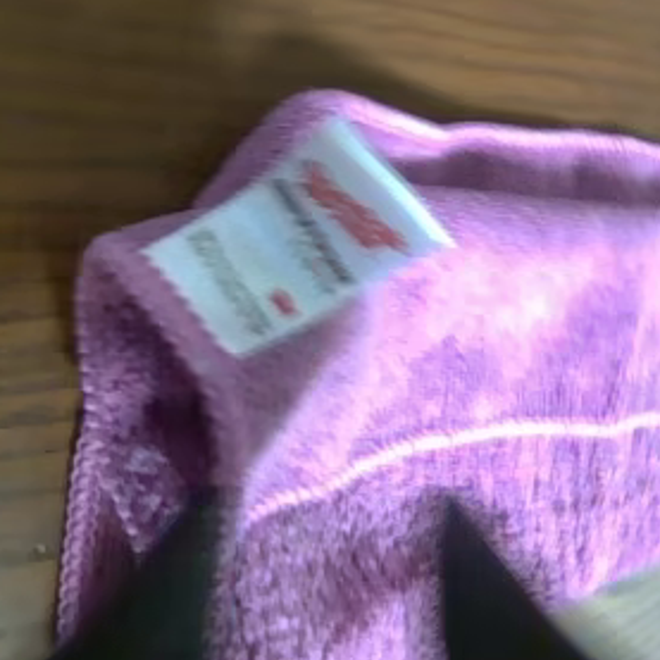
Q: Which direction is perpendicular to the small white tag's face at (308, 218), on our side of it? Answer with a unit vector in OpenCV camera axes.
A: x=-0.16, y=-0.10, z=-0.98
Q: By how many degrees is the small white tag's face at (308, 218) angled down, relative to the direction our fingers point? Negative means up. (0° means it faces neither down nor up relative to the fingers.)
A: -38
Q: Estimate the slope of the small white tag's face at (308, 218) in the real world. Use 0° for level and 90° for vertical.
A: 50°
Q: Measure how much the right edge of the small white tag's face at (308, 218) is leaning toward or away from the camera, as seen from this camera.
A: toward the camera by 11°
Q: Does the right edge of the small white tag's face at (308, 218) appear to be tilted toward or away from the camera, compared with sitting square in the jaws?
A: toward the camera
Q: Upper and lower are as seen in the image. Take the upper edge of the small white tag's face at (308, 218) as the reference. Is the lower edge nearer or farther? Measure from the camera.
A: nearer
